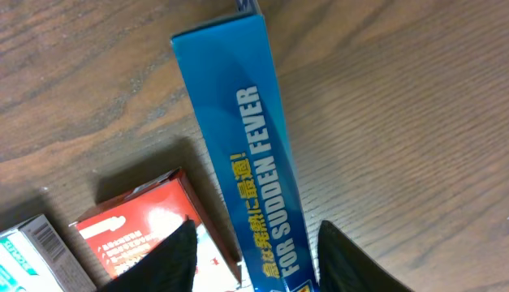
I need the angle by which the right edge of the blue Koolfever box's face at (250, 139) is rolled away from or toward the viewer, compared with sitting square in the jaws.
away from the viewer by 5°
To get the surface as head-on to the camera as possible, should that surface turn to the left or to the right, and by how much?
turn it to the left by 3°
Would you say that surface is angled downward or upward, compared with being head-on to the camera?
downward
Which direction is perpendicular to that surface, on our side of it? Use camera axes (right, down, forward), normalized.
x=0.07, y=0.22, z=-0.97
